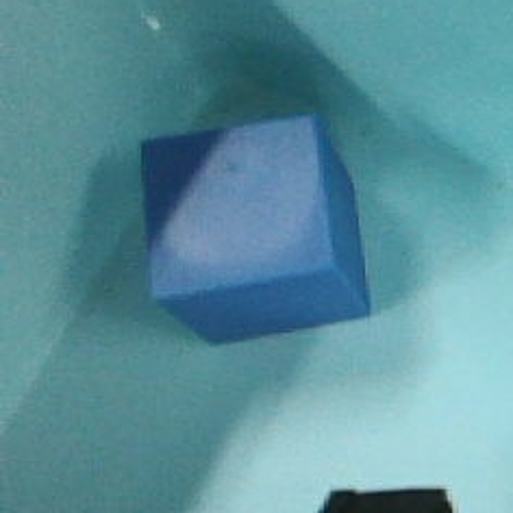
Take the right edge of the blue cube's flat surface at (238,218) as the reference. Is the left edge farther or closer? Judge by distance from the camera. farther
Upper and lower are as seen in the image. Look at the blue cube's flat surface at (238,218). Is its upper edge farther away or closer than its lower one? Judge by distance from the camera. farther away
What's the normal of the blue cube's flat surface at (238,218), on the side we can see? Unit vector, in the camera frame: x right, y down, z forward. (-0.28, -0.36, -0.89)
